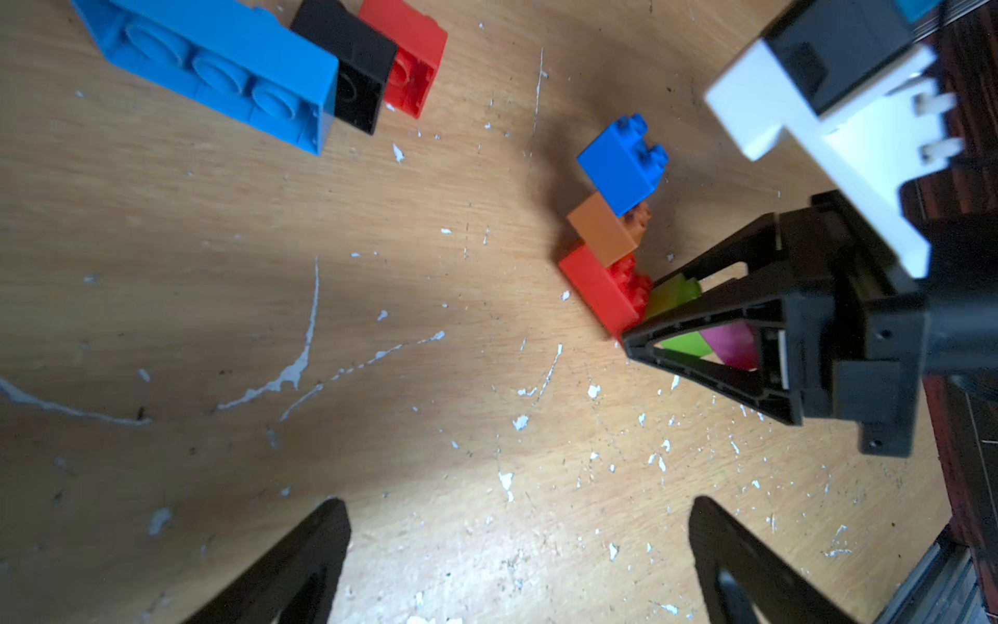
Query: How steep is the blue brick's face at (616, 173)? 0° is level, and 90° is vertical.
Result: 72°
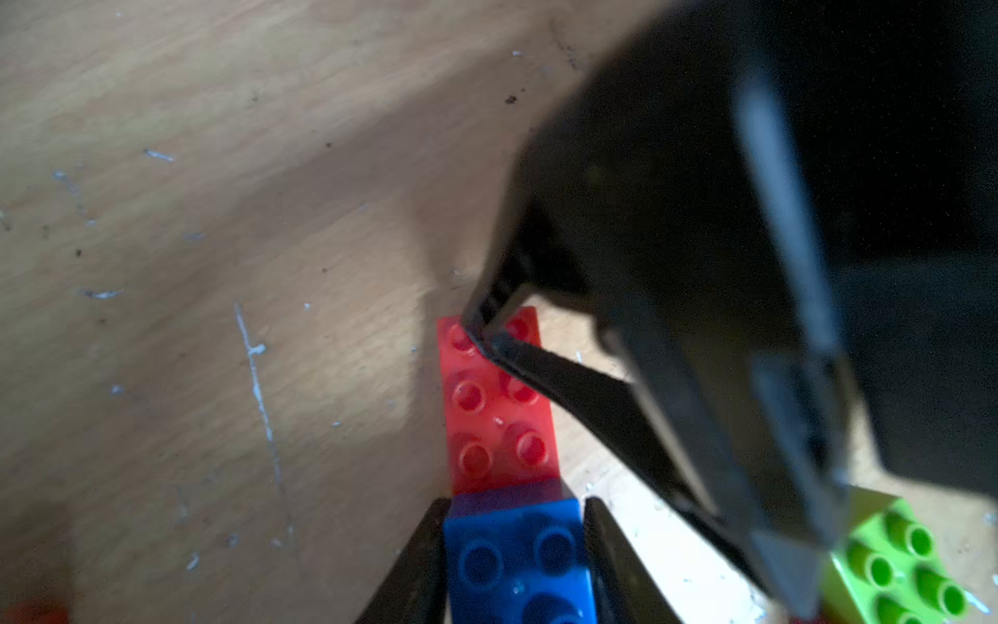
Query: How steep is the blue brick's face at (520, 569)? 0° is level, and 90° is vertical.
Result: 4°
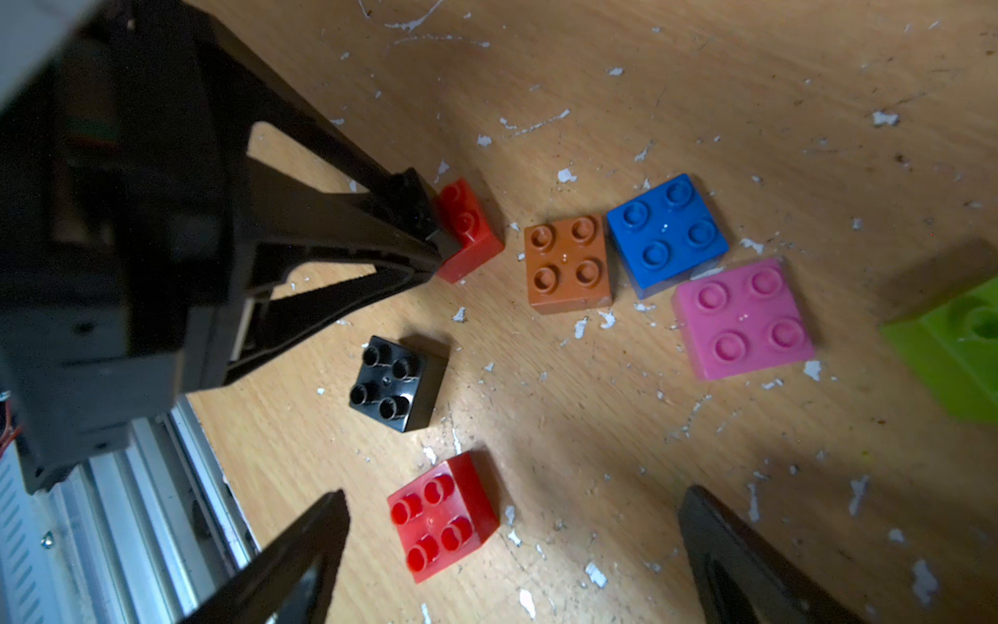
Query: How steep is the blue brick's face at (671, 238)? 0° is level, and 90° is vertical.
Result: 1°
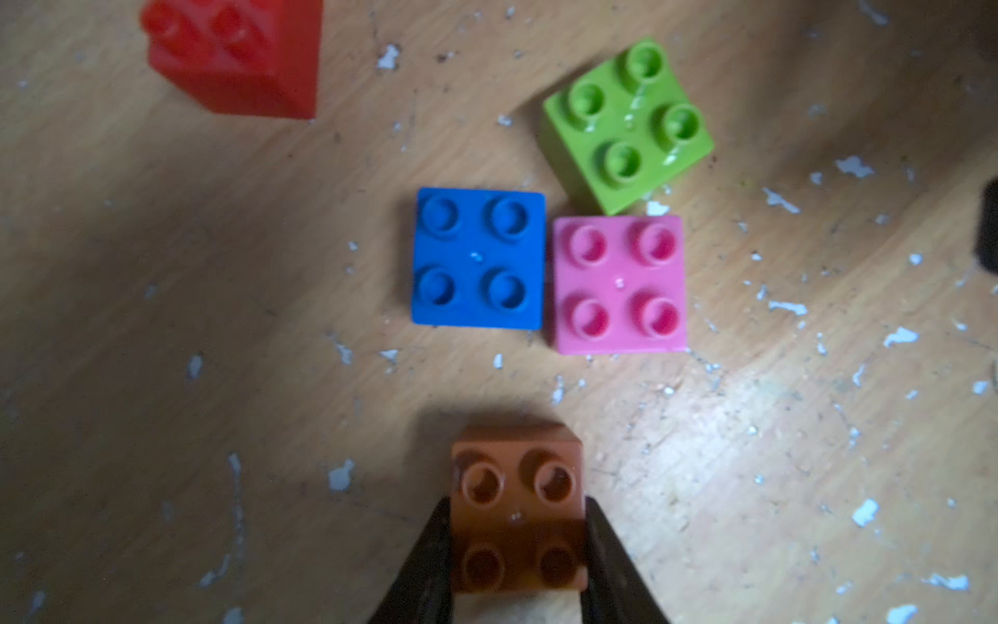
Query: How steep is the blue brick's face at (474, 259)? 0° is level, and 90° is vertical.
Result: 3°
